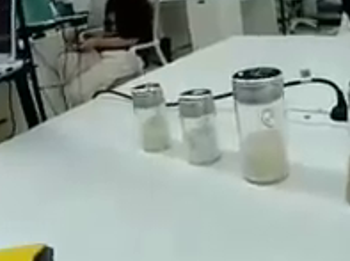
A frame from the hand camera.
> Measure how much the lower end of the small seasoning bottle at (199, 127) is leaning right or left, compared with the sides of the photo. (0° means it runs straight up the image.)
6 deg right
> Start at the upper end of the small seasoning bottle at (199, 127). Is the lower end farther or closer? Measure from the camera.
Farther
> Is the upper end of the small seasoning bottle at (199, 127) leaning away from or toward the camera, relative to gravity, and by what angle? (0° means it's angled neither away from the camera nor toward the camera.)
3 deg away
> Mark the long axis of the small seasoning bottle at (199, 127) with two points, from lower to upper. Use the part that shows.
(203, 165) and (195, 89)
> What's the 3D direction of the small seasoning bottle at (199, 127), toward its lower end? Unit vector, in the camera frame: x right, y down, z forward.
x=0.12, y=0.93, z=0.35
